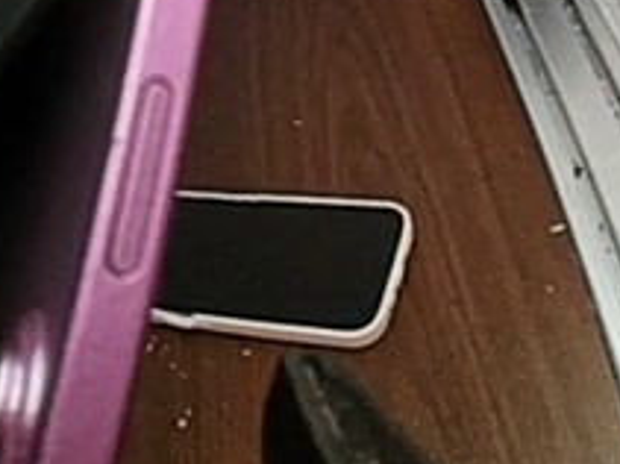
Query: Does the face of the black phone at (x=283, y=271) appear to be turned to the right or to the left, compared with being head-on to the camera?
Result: left
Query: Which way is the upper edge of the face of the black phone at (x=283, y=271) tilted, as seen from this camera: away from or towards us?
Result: away
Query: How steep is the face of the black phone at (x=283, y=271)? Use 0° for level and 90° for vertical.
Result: 1 degree
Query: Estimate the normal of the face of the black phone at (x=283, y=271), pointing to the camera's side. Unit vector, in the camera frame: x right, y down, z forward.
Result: [-0.26, -0.58, -0.77]
